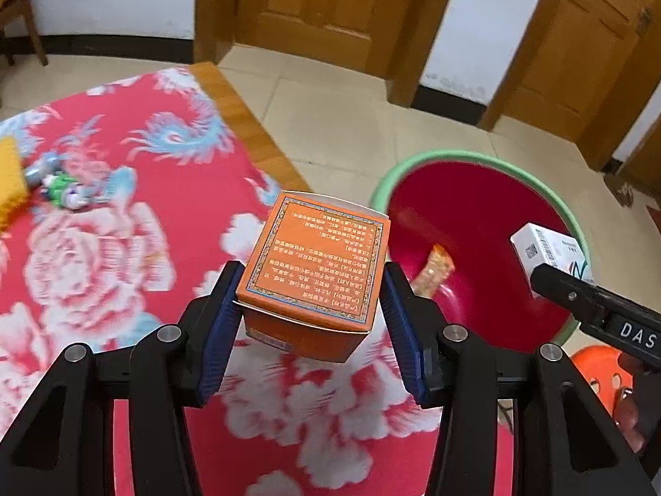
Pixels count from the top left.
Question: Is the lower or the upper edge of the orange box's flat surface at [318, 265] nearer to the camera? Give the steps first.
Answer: Normal (right, down, forward): x=0.17, y=-0.51, z=-0.85
Result: Lower.

